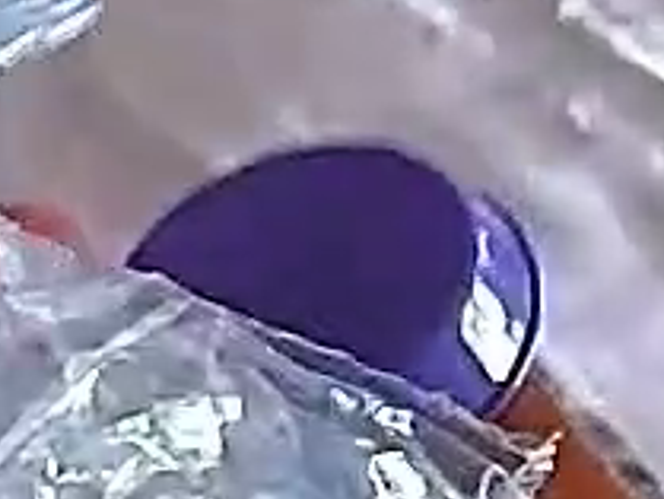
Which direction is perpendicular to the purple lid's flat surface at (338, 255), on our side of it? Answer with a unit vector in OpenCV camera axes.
x=-0.26, y=-0.71, z=-0.66
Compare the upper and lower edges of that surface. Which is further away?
The upper edge.
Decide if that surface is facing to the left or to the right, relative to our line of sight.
To the left.
